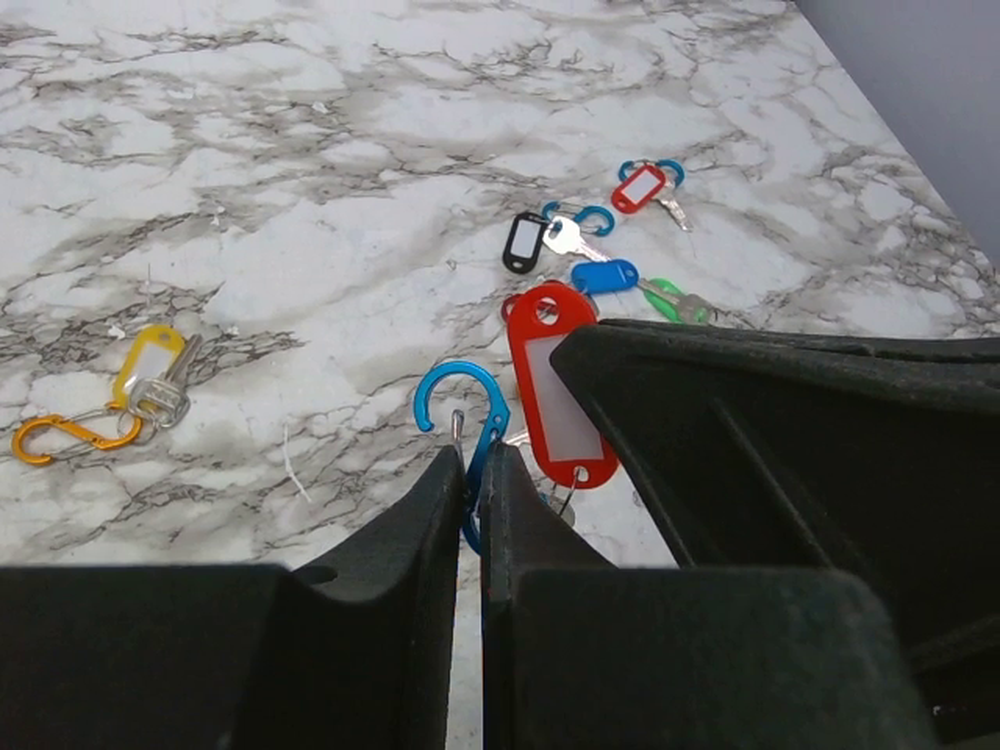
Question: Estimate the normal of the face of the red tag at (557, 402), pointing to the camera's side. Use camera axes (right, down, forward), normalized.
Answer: [-0.29, 0.26, -0.92]

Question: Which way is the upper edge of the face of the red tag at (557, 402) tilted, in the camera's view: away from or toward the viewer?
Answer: Toward.

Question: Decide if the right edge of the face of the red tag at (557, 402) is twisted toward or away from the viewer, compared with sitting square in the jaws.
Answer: Toward.

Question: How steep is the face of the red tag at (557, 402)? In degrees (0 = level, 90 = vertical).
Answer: 53 deg.

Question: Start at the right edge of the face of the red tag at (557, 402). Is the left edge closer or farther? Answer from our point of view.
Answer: Farther.

